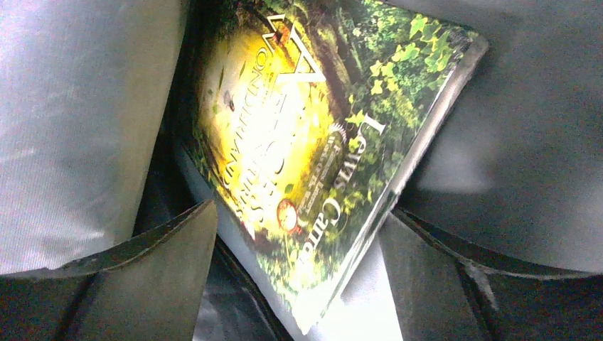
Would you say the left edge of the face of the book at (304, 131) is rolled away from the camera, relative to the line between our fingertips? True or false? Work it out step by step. Normal (right, down, forward): x=-0.67, y=0.04, z=-0.74
Line between the fingertips: x=1.00, y=0.00, z=0.00
Result: True
